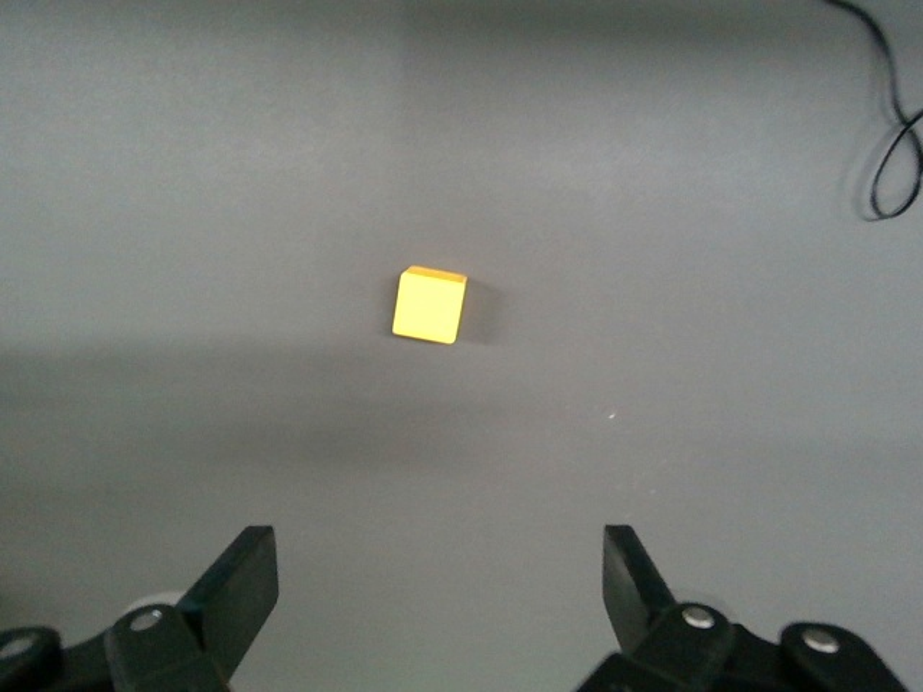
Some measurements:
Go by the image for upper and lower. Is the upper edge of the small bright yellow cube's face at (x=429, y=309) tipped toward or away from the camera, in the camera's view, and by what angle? toward by 10°
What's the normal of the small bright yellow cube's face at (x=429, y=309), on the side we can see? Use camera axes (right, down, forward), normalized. [0.02, 0.24, -0.97]
